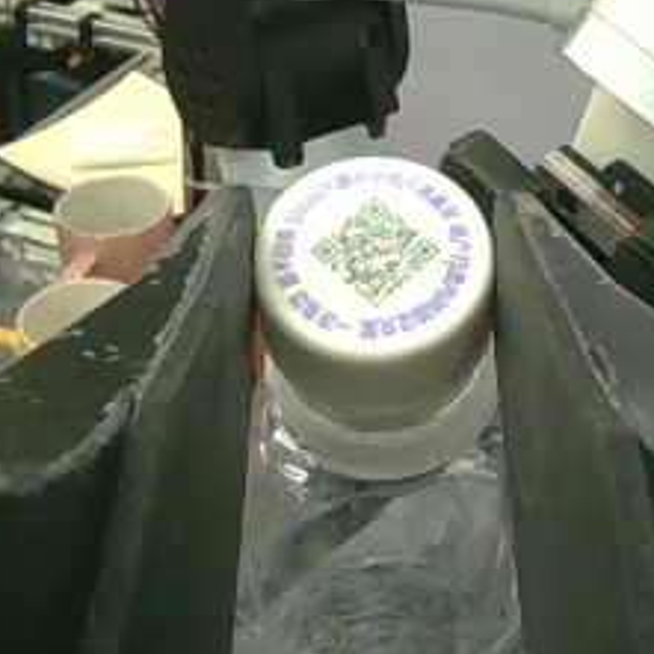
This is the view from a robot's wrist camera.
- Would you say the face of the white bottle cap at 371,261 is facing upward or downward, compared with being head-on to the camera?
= Up
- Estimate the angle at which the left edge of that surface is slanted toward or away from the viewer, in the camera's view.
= 1° away
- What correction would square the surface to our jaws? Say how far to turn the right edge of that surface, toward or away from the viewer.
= 0°
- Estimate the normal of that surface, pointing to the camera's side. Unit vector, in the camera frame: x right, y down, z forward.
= (-0.05, -0.45, -0.89)
